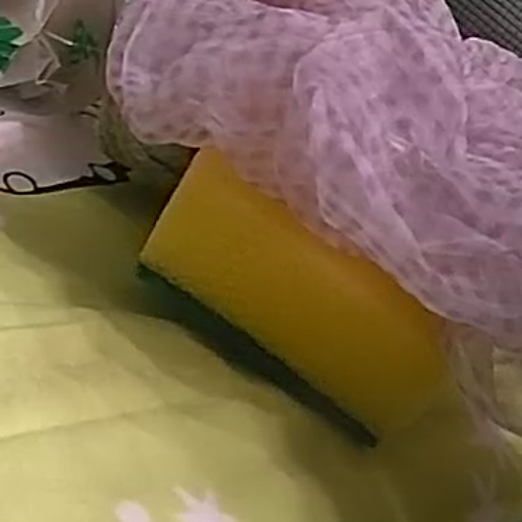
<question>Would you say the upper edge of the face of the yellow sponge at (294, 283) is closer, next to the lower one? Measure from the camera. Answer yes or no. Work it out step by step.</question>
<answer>Normal (right, down, forward): x=-0.27, y=0.45, z=-0.85
Result: Yes.</answer>
